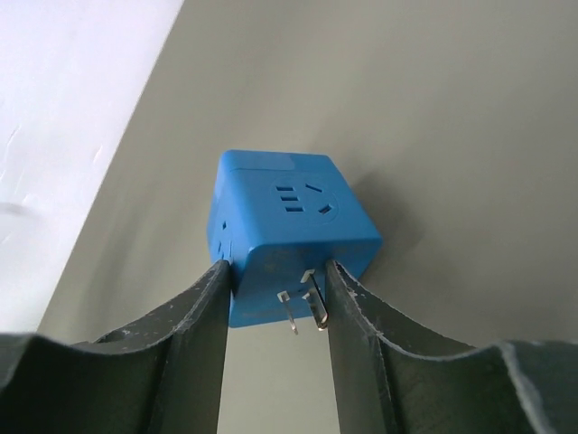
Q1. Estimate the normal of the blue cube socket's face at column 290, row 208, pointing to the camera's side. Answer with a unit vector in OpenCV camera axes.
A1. (0.24, -0.72, -0.65)

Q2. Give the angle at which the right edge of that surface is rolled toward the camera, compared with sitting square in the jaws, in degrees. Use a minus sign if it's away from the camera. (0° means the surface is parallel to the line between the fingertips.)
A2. -13

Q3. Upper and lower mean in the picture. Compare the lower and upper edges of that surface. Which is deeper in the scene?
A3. the upper edge

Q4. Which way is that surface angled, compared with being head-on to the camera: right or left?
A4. right

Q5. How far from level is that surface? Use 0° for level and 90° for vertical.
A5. 64°

